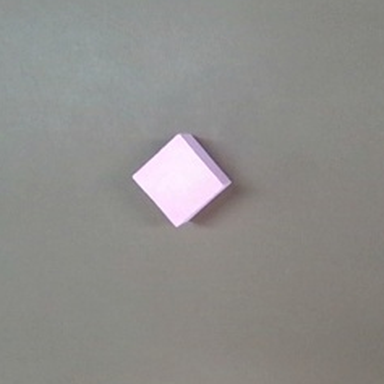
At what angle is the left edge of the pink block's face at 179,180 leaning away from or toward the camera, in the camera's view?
11° away.
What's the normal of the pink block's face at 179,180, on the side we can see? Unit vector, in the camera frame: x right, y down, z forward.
[-0.18, 0.07, -0.98]
